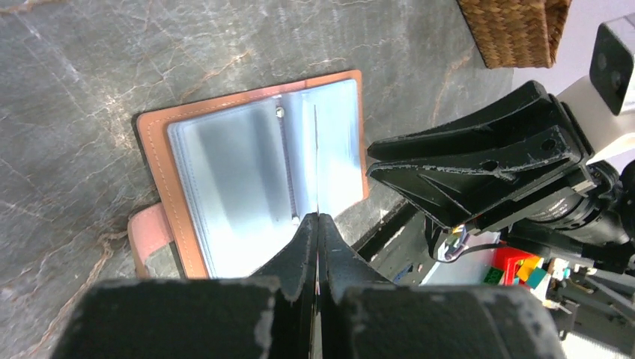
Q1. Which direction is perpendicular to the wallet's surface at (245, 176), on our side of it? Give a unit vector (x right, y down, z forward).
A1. x=0.74, y=0.21, z=-0.64

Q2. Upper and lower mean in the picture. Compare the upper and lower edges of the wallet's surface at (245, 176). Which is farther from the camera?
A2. The lower edge.

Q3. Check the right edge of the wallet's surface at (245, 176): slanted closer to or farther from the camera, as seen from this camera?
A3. Farther from the camera.

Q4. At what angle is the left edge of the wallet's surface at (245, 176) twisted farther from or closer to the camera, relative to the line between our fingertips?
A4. 48° closer to the camera.

